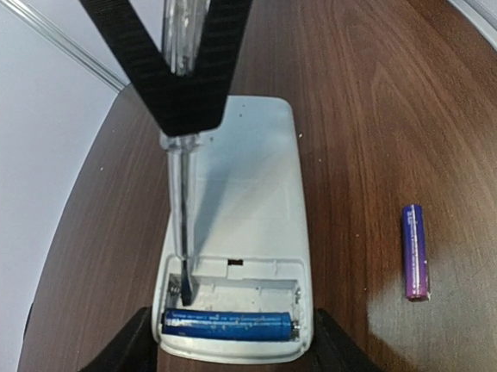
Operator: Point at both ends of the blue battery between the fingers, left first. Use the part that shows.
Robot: x=163, y=323 and x=293, y=325
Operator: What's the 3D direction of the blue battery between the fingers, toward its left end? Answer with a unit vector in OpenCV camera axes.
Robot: [-1.00, 0.00, -0.04]
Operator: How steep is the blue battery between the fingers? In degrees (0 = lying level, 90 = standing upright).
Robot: 38 degrees
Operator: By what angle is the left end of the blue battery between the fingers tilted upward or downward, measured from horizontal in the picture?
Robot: 1 degree up
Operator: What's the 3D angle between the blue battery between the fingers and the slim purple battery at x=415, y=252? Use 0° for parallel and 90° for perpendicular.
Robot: 82 degrees
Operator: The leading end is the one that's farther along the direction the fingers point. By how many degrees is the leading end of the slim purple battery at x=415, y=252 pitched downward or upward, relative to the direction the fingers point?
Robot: 37 degrees up
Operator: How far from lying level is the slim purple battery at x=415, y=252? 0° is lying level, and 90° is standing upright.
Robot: 3 degrees
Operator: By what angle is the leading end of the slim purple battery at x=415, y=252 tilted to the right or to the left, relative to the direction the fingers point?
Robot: 10 degrees right
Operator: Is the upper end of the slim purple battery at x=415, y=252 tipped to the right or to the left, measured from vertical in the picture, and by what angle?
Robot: 3 degrees left
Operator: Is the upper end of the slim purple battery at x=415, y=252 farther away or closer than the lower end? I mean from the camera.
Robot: Farther away
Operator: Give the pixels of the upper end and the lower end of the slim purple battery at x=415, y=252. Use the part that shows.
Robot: x=410, y=204 and x=416, y=301
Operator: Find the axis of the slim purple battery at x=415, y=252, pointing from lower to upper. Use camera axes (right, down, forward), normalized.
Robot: [0.12, -0.88, 0.45]
